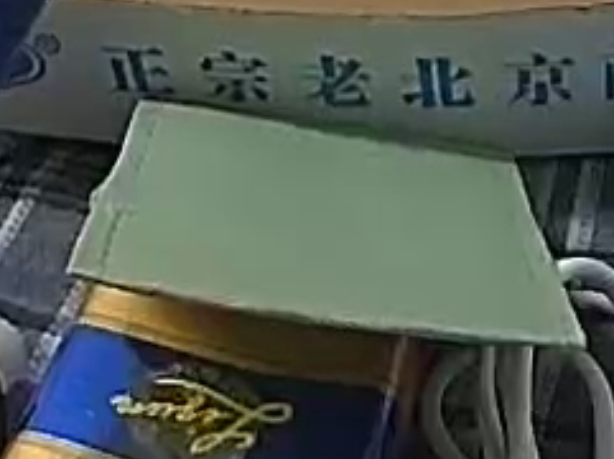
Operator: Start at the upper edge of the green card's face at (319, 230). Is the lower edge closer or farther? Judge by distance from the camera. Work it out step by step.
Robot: Normal (right, down, forward): [0.10, -0.91, -0.39]
Result: Closer.
